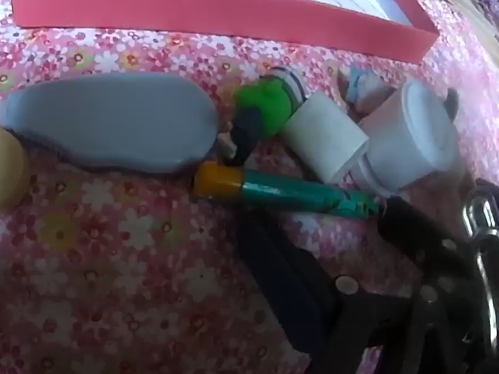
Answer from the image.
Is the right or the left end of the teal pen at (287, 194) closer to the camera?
the left end
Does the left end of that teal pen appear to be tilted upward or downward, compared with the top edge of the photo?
upward
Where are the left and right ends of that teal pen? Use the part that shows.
(194, 177) and (379, 207)
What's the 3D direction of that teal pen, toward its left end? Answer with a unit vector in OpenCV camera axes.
[-0.89, -0.17, -0.43]
